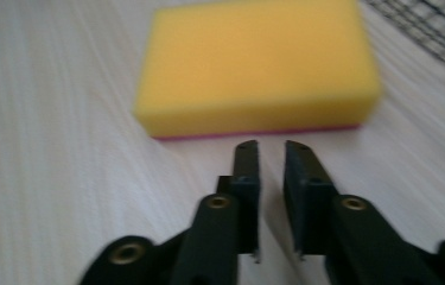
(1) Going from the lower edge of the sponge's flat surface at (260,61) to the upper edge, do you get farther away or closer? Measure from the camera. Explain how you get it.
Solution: Normal (right, down, forward): (-0.20, -0.41, -0.89)
Result: farther away
